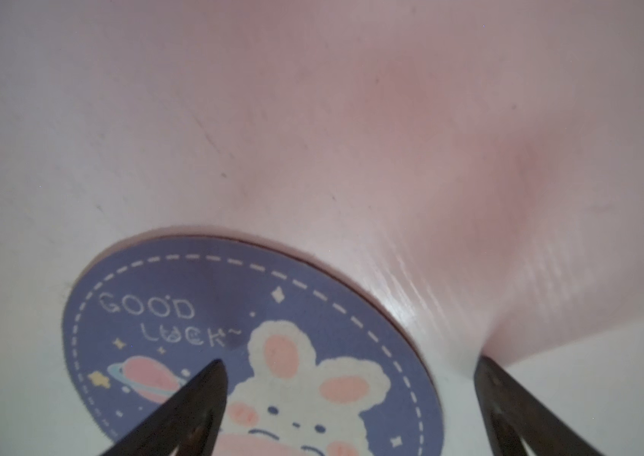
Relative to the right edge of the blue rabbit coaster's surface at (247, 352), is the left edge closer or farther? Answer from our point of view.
Farther
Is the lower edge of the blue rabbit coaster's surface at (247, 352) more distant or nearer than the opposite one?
More distant
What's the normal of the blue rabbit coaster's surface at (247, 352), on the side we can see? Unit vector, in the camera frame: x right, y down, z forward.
x=-0.24, y=0.38, z=-0.89
